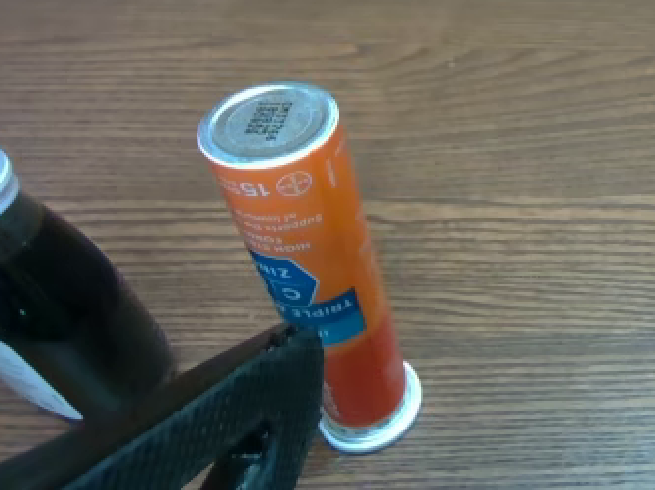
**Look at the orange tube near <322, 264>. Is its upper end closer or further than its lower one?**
closer

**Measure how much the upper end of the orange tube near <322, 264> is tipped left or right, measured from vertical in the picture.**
23° left

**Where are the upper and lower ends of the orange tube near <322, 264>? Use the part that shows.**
<250, 87> and <396, 441>

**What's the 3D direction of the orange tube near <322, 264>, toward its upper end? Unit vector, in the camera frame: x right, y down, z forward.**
(-0.25, -0.63, -0.74)

